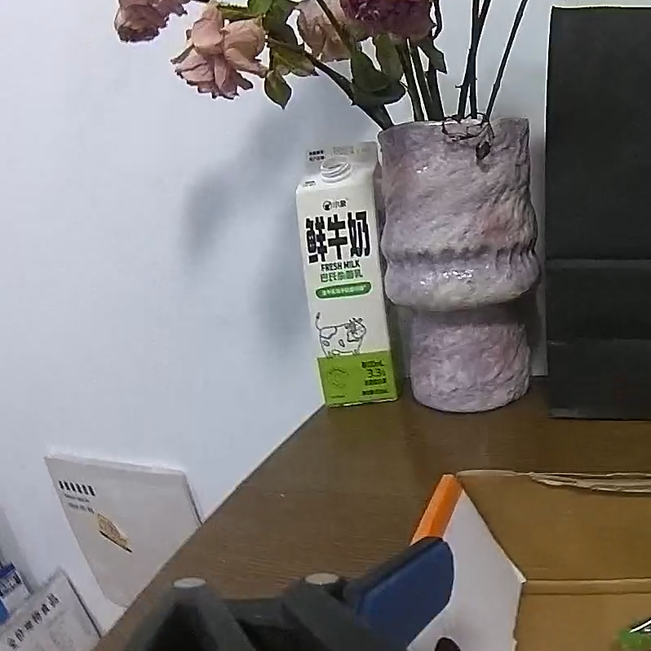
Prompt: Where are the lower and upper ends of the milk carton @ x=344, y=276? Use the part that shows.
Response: x=363, y=404 and x=334, y=146

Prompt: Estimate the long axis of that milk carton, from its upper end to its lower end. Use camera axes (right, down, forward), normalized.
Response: (0.17, 0.96, 0.20)

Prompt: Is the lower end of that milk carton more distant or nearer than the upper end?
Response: more distant

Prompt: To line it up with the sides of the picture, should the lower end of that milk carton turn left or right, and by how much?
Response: turn it 7° left

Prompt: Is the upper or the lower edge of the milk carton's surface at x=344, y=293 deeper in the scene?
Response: lower

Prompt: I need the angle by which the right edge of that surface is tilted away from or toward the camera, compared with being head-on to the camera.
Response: 14° toward

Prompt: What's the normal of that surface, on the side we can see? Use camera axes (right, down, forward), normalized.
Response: (-0.26, 0.25, -0.93)

